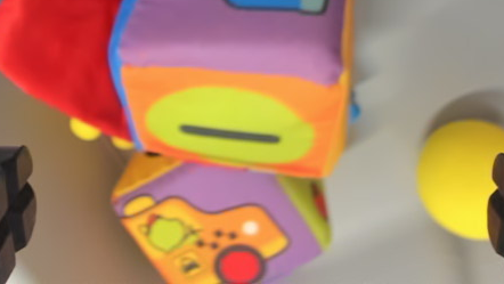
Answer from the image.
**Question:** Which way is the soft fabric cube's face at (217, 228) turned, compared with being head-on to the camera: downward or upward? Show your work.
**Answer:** Normal (right, down, forward): x=-0.04, y=0.54, z=-0.84
Result: Down

